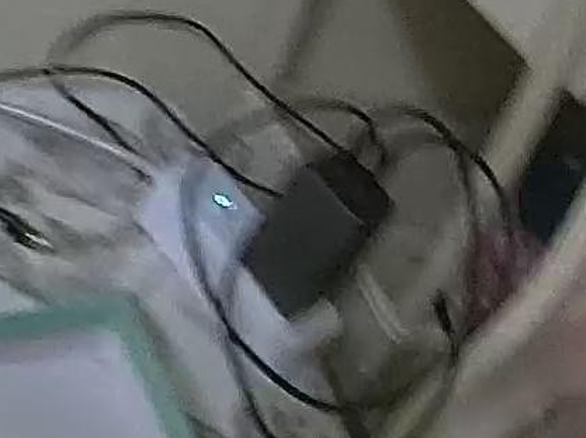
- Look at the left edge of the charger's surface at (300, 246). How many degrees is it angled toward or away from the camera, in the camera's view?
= away by 33°
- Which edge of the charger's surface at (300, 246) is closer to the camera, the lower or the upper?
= upper
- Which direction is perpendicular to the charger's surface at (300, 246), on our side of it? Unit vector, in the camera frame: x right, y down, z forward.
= x=-0.54, y=0.24, z=-0.81
